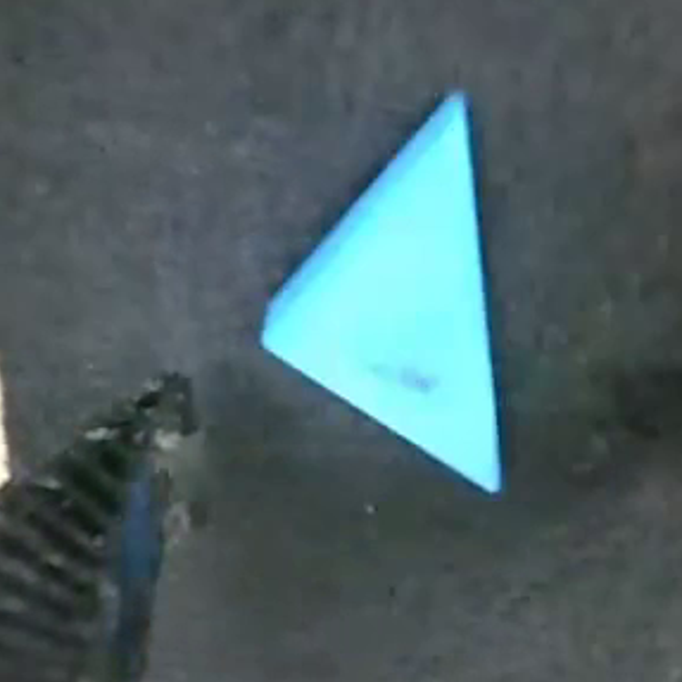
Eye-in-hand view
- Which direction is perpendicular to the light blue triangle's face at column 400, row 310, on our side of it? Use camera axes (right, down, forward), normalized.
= (-0.04, 0.50, -0.87)
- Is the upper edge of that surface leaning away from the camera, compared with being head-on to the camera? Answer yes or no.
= no
